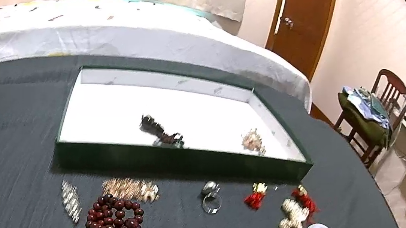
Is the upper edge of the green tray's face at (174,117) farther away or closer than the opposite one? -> farther away
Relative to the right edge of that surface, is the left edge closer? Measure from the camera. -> yes
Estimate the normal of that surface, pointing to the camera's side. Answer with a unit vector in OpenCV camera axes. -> [0.30, -0.84, -0.45]
